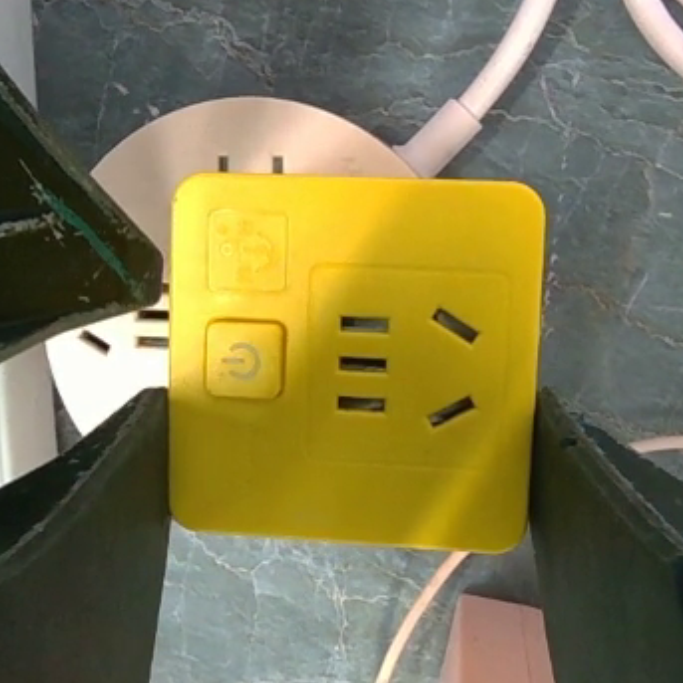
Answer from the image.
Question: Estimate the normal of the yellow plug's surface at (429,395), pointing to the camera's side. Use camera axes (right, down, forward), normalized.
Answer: x=-0.08, y=0.11, z=-0.99

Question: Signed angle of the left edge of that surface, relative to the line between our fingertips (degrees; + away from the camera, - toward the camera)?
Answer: 3

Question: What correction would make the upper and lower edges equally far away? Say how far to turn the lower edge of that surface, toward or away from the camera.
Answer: Turn it 10° toward the camera

